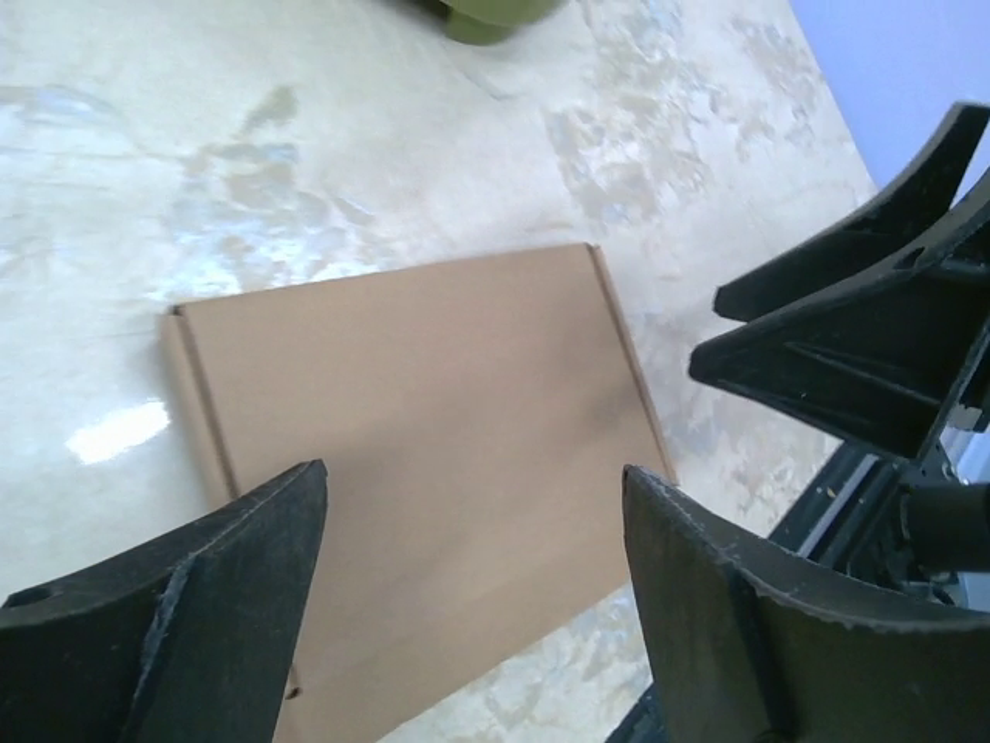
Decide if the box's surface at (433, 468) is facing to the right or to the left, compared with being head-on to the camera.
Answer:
to the right
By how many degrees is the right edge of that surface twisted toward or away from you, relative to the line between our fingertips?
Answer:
32 degrees away from me
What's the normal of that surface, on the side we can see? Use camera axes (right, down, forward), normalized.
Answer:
(0.53, -0.22, -0.82)
